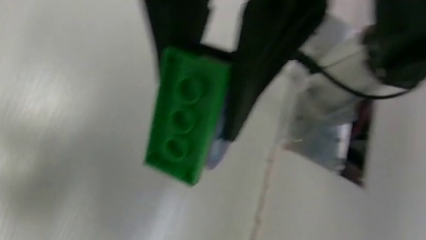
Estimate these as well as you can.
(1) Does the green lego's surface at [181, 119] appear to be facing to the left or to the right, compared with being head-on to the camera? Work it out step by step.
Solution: Normal (right, down, forward): [-0.37, 0.22, -0.90]
Result: Left
